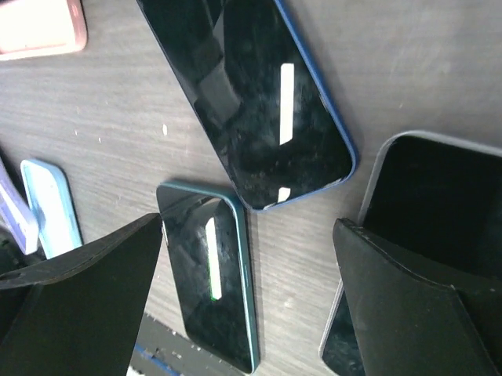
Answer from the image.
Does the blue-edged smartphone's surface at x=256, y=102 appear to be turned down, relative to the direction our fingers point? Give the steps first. Normal (right, down, forward): x=-0.53, y=0.33, z=-0.78
Fingers: x=0.01, y=-0.77, z=0.64
Result: No.
